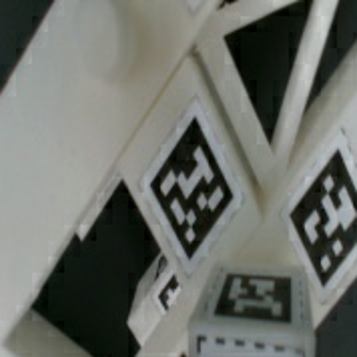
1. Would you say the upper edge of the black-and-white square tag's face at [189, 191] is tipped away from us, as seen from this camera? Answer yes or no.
No
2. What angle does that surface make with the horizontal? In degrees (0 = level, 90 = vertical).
1 deg
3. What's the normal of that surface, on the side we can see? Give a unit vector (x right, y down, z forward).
(-0.10, 0.21, -0.97)
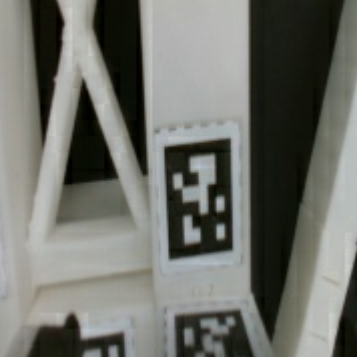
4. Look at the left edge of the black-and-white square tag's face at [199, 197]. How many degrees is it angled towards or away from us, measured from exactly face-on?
5 deg towards
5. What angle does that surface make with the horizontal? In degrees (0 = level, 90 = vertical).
5 deg
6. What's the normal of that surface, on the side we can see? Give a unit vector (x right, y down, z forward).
(0.01, 0.17, -0.99)
